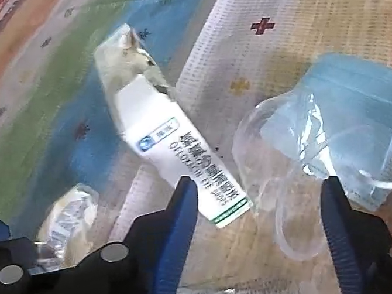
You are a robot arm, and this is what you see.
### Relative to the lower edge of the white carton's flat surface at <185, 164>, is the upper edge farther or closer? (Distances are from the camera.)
Closer

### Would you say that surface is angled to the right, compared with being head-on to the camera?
Yes

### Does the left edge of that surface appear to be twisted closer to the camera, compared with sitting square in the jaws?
Yes

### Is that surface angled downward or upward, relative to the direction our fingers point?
Down

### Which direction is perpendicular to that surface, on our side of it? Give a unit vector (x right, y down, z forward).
x=0.42, y=0.61, z=-0.67

